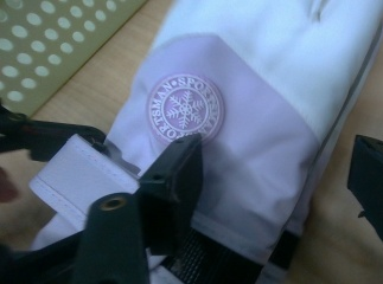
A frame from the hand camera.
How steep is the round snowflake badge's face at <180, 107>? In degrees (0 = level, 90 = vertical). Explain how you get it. Normal (right, down, forward): (-0.21, -0.03, -0.98)
Up: (-0.44, -0.46, -0.77)
Result: 31°
